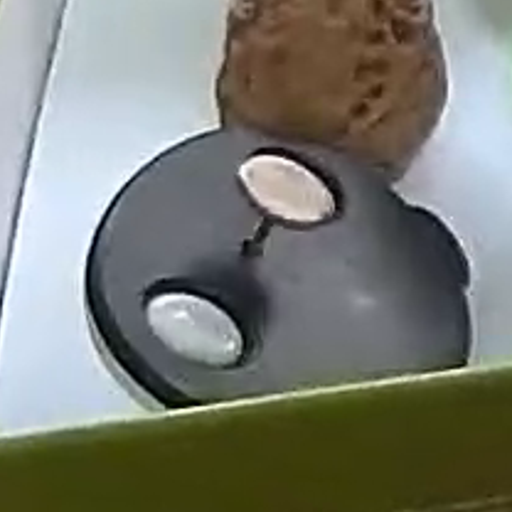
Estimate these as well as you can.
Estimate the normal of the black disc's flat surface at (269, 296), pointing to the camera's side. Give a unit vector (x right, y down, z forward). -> x=0.31, y=-0.69, z=-0.65
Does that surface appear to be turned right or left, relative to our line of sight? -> Right.
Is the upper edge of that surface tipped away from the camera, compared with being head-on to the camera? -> Yes.
